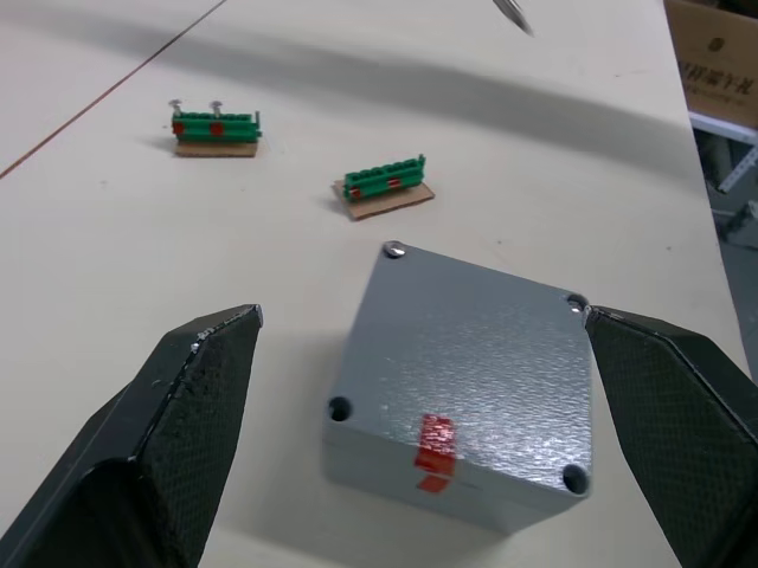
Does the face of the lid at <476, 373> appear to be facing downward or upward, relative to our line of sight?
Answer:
upward
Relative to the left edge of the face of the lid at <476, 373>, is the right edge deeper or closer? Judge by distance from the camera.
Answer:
deeper
